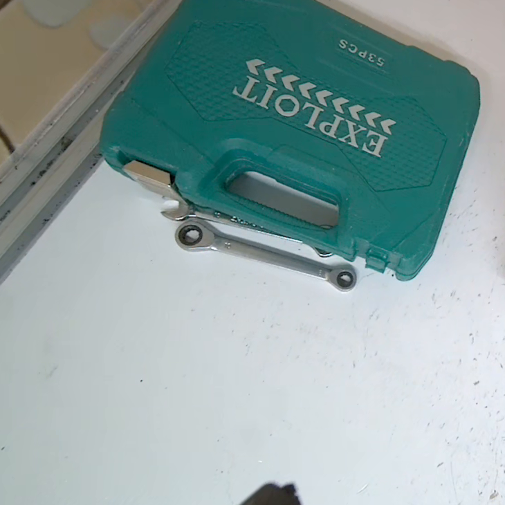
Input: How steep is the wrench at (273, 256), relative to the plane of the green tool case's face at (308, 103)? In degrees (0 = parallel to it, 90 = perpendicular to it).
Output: 1 deg
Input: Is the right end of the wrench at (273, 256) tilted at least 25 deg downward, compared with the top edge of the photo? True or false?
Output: False
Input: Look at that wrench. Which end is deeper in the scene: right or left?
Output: Left
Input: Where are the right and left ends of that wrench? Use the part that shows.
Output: (356, 281) and (176, 228)
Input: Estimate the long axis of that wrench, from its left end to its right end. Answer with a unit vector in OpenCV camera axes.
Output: (0.93, 0.30, -0.21)
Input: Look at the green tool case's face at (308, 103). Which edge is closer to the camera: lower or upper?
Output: Lower
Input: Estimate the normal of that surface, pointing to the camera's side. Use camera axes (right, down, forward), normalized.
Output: (-0.16, -0.23, -0.96)
